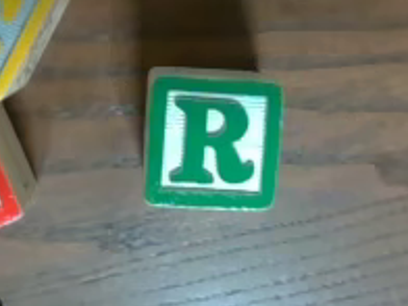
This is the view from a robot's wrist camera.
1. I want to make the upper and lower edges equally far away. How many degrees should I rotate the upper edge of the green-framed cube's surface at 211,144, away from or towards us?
turn it 11° away from us
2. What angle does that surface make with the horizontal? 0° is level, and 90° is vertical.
1°
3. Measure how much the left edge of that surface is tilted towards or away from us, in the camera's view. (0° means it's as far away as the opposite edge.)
6° towards
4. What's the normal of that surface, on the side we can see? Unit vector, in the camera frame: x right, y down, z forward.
[0.09, 0.19, -0.98]
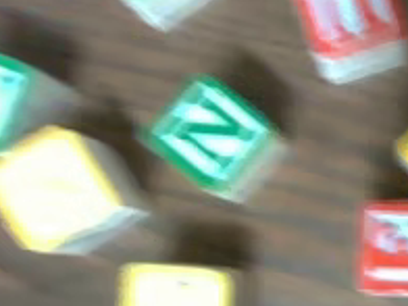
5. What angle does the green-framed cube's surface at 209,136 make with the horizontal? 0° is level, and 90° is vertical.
1°
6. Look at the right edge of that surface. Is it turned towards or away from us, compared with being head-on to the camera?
towards
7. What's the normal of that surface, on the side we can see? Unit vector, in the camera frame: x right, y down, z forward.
[-0.25, -0.16, -0.96]
